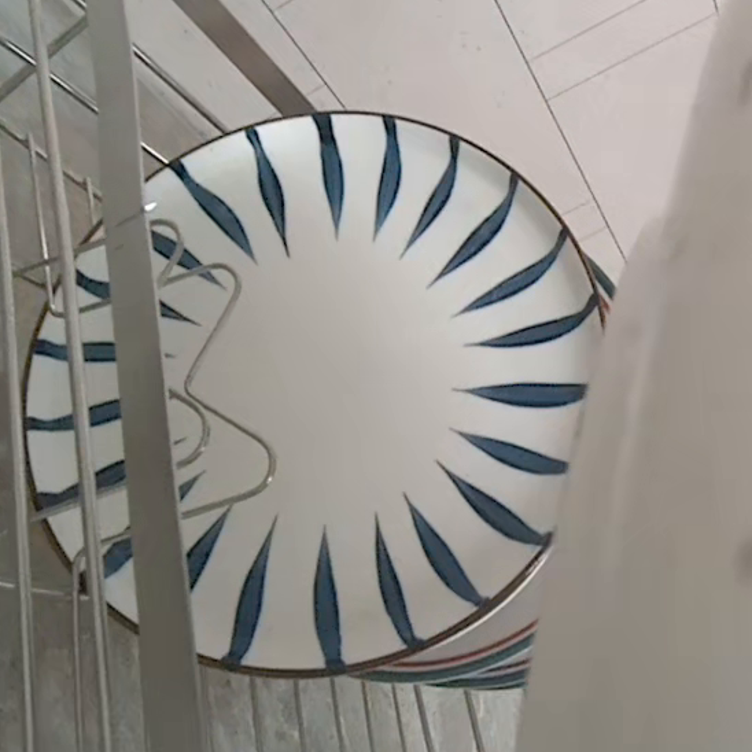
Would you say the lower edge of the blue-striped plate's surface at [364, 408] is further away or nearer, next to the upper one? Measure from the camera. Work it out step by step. Normal (right, down, forward): x=-0.11, y=-0.42, z=-0.90
Result: Nearer
